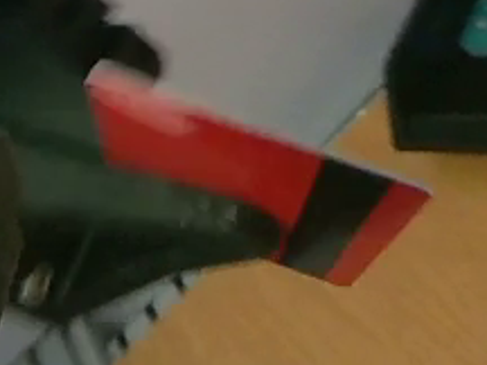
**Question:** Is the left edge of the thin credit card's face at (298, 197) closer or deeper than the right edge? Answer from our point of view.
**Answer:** deeper

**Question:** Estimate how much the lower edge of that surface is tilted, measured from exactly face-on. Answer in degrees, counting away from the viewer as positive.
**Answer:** 62

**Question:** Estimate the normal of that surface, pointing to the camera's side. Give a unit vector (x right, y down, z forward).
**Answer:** [-0.12, 0.87, -0.48]

